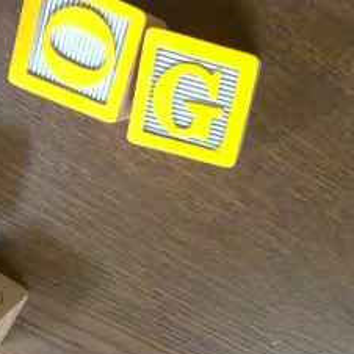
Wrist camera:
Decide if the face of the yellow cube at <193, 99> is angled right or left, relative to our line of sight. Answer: Left.
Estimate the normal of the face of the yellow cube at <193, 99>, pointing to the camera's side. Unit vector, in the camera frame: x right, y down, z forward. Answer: (-0.18, 0.19, -0.96)
